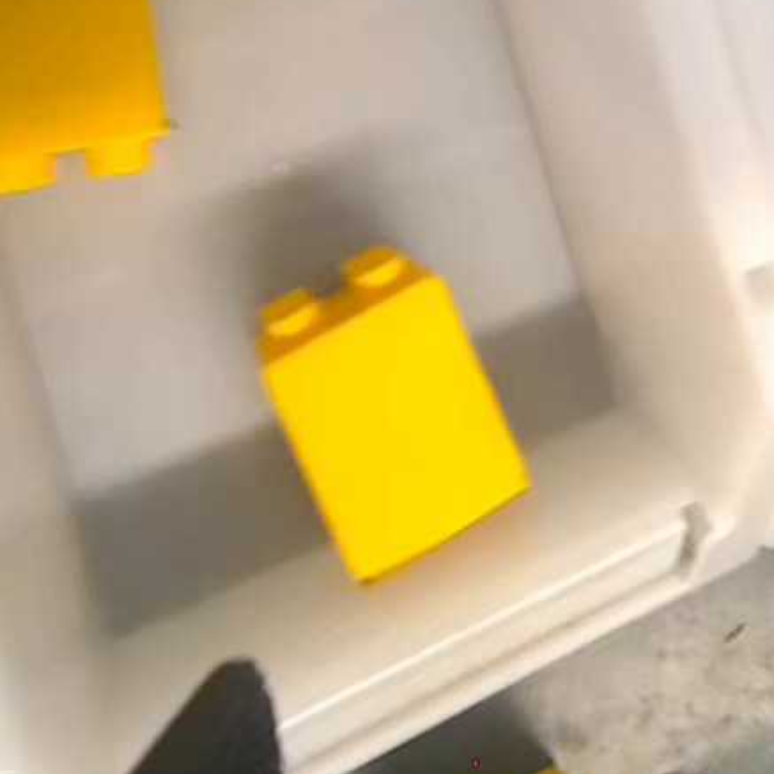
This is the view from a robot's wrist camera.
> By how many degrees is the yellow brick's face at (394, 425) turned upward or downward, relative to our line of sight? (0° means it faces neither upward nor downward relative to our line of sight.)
Down by 13°.
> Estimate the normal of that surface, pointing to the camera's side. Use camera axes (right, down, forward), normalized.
(0.16, 0.20, -0.97)
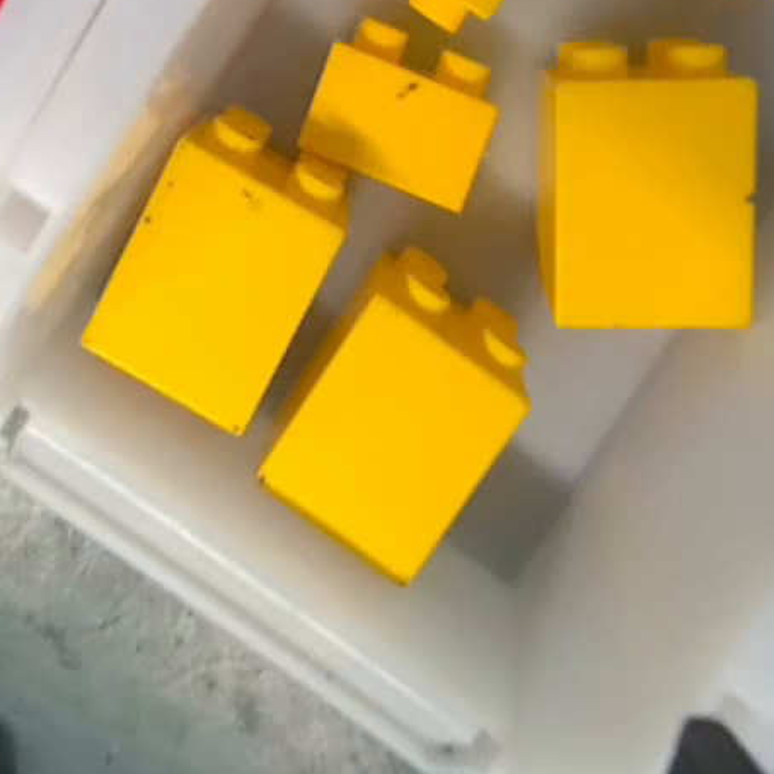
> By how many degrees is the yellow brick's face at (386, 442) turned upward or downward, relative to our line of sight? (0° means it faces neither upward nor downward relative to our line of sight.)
Down by 22°.
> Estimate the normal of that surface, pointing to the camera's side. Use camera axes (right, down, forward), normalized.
(0.01, 0.33, -0.94)
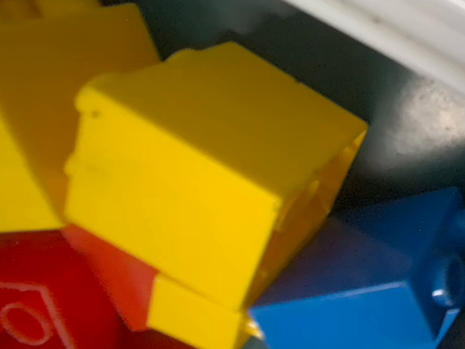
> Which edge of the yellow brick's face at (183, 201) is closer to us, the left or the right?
Right.
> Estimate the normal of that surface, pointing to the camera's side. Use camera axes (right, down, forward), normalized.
(-0.62, 0.46, -0.64)
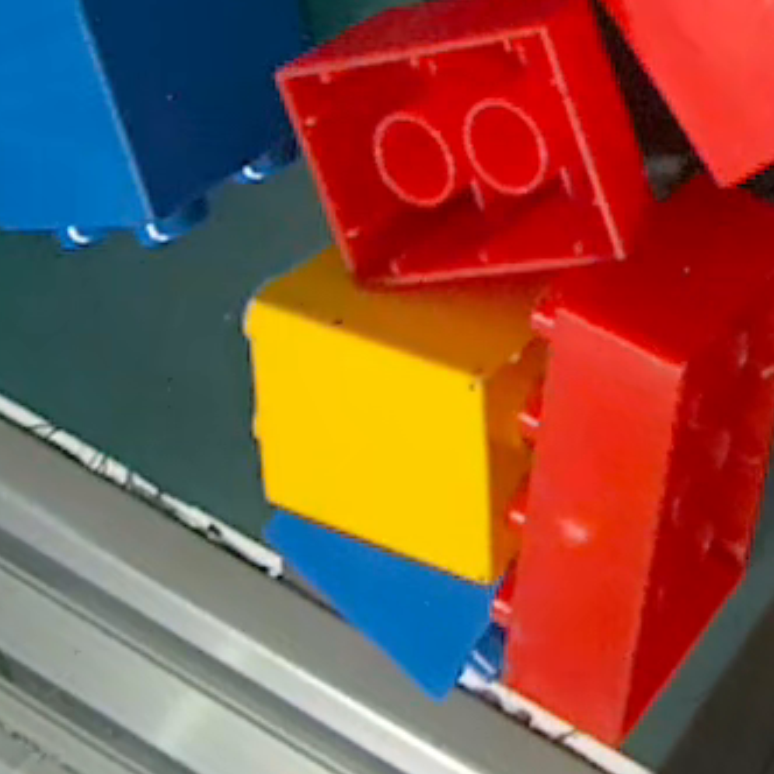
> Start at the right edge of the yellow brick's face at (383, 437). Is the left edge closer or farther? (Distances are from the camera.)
Farther.
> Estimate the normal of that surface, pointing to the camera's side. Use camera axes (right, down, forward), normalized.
(-0.64, 0.49, -0.59)
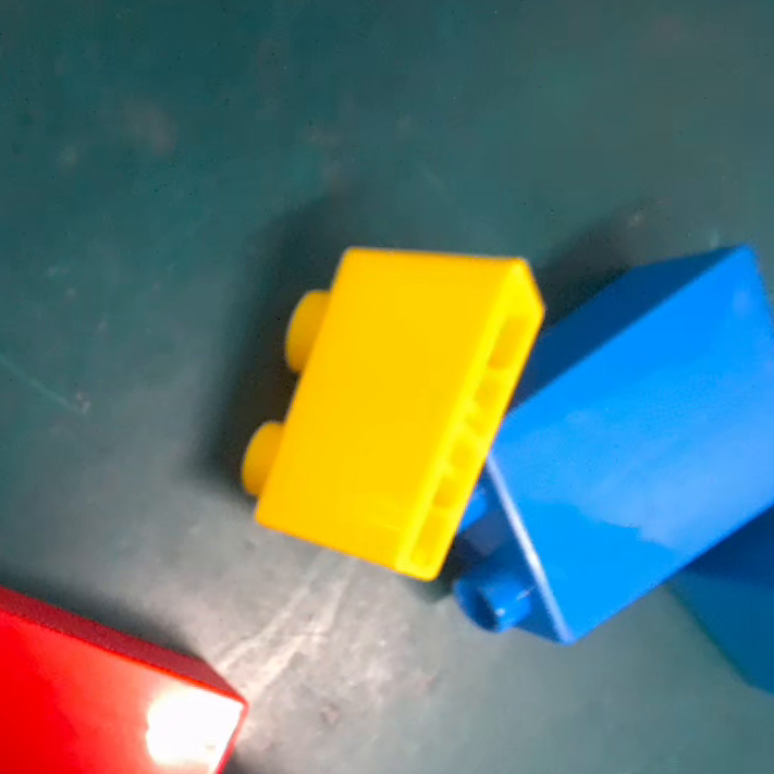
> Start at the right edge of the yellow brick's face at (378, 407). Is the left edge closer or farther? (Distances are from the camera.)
Farther.
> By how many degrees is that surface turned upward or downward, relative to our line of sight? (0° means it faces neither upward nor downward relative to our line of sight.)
Up by 13°.
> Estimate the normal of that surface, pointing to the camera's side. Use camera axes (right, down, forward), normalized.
(-0.34, -0.23, -0.91)
